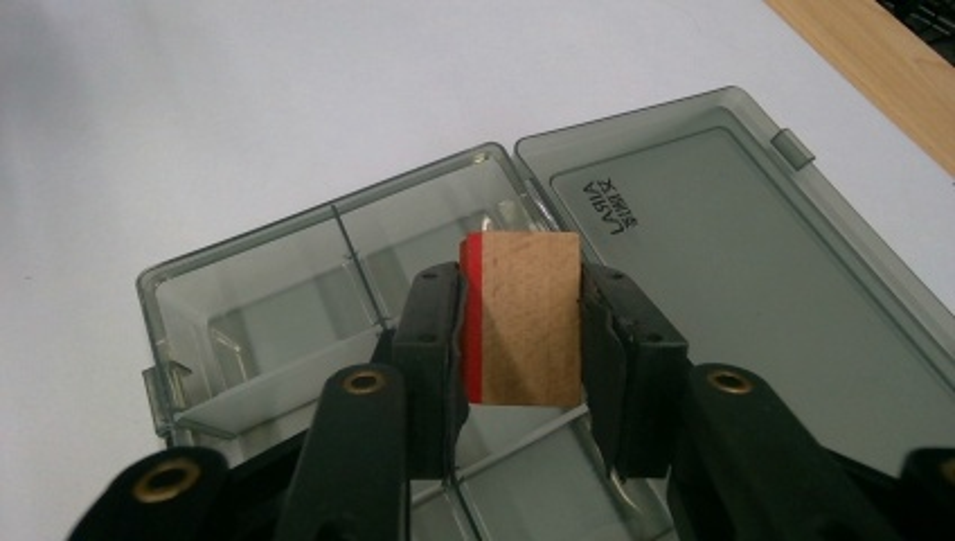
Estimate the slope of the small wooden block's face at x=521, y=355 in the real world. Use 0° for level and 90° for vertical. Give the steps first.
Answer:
Normal (right, down, forward): (0.00, 0.05, -1.00)
Up: (0.06, -0.42, -0.90)
Result: 28°.
